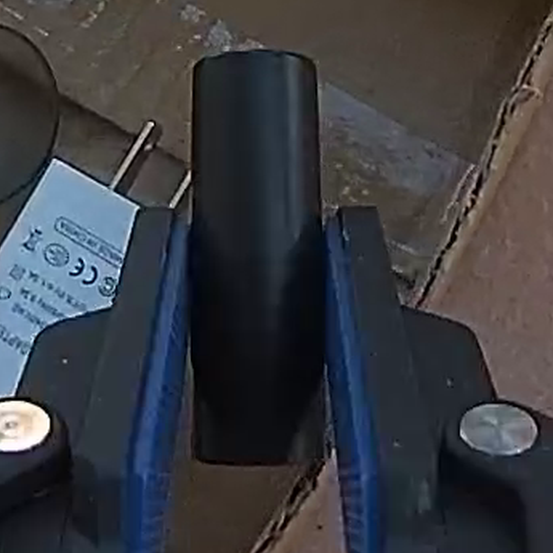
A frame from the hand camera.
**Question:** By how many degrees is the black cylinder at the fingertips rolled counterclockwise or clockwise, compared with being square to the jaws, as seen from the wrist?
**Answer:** 0 degrees

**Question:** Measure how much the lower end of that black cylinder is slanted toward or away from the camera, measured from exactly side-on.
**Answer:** Toward the camera by 3 degrees

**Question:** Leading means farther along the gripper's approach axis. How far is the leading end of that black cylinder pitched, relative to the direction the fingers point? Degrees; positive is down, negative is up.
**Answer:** -57

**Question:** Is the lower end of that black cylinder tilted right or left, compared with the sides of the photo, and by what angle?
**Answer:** 0 degrees

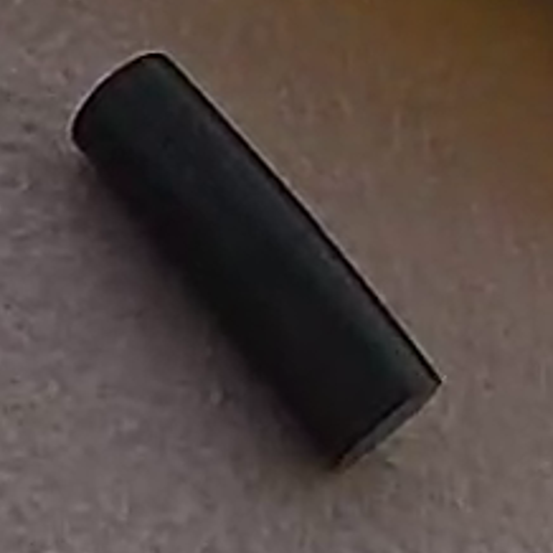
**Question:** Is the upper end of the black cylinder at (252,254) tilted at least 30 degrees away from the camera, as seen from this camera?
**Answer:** No

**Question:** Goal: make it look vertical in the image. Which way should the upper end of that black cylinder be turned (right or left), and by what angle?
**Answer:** Turn it right by 39 degrees

